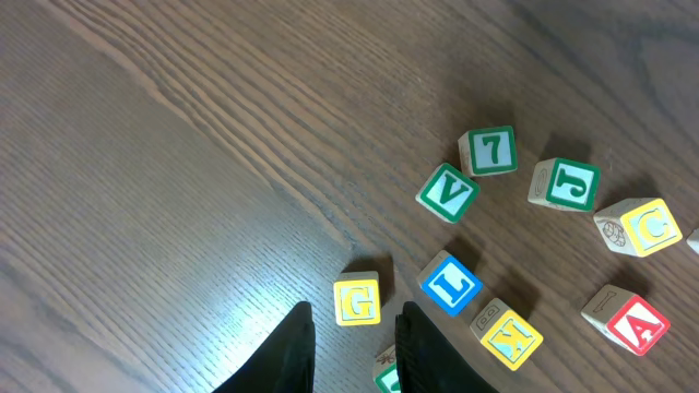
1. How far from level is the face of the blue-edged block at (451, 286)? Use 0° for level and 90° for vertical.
0°.
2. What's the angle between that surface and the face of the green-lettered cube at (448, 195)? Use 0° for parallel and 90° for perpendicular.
1°.
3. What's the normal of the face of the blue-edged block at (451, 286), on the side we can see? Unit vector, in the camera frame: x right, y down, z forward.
[-0.09, -0.02, -1.00]
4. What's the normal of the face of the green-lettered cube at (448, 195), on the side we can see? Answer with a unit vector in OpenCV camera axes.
[-0.11, -0.02, -0.99]
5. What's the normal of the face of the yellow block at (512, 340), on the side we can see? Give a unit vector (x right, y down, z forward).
[-0.09, -0.02, -1.00]
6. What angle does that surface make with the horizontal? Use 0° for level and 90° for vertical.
0°.
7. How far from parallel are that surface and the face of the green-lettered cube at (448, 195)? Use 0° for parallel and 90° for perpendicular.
1°.
